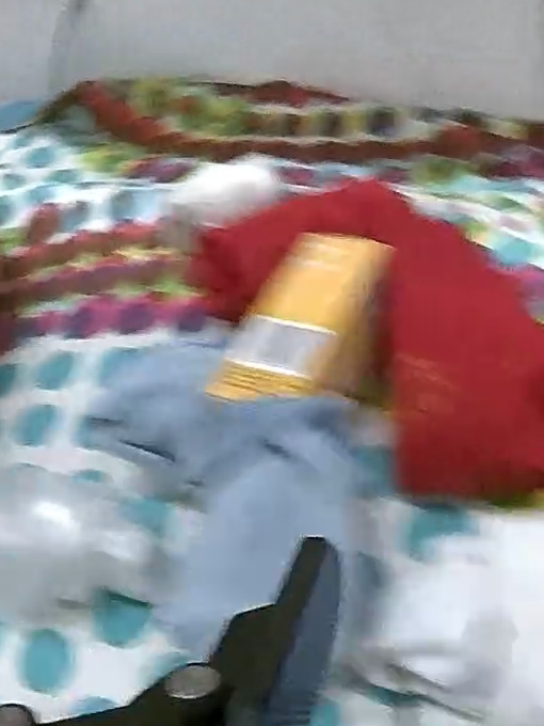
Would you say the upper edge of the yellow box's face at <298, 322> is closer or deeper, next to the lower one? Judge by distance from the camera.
deeper
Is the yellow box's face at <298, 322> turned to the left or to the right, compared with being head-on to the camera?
left
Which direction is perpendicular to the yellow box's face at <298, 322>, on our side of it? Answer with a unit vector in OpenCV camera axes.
[-0.22, -0.68, -0.70]
